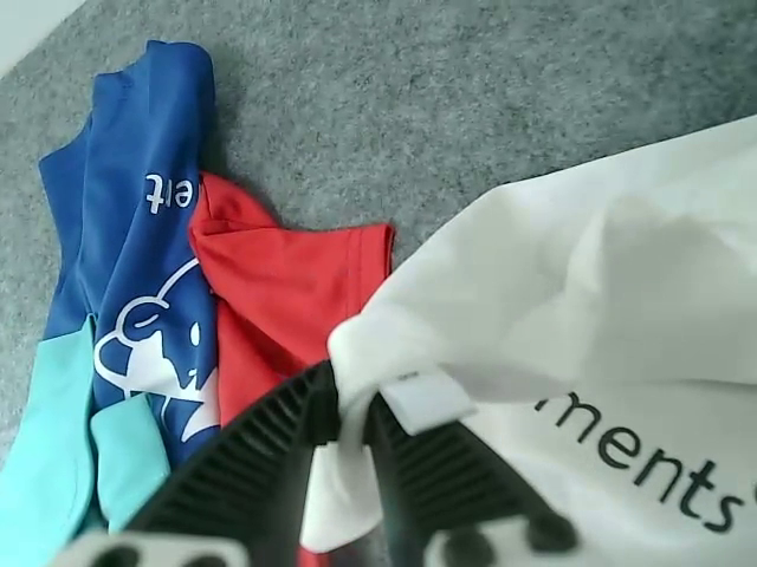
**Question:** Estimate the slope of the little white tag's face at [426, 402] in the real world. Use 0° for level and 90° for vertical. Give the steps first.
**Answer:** Normal (right, down, forward): [0.00, -0.93, -0.37]
Up: [-0.44, -0.21, -0.87]
Result: 59°

